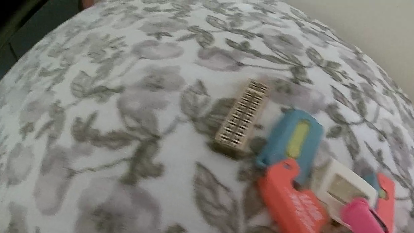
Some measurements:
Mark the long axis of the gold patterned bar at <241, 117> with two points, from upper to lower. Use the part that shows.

<260, 80> and <224, 155>

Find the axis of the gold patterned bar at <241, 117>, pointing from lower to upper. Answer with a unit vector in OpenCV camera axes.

[0.38, -0.72, 0.58]

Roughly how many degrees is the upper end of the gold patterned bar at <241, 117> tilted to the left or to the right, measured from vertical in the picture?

right by 25°

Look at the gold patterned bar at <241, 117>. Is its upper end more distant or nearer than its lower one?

more distant

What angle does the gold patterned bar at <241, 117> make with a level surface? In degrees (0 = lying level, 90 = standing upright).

1°

